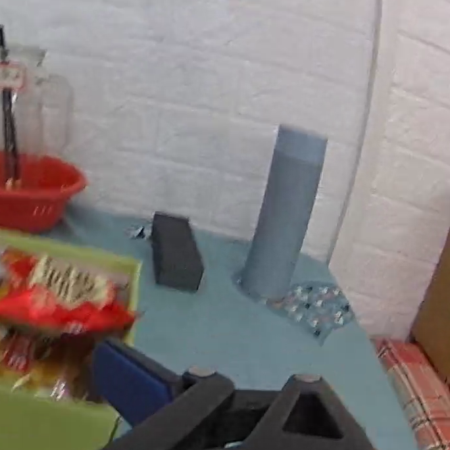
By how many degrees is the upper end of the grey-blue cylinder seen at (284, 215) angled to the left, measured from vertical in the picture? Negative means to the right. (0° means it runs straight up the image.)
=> -13
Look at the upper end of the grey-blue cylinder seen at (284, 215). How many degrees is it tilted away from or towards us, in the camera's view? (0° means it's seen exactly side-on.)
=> 14° towards us
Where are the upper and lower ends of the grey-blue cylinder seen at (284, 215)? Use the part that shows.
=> (301, 130) and (261, 299)
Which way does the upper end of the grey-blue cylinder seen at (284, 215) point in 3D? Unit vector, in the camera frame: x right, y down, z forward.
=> x=0.22, y=-0.93, z=-0.29
